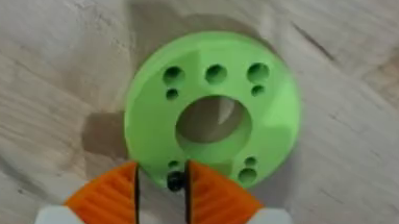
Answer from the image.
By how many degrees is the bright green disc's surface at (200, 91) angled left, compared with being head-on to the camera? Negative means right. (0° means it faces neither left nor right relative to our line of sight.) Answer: -8
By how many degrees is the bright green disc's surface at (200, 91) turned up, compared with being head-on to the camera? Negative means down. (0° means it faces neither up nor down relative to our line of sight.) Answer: -22
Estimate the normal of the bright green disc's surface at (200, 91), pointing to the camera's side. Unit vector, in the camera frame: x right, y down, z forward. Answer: x=0.12, y=0.42, z=-0.90
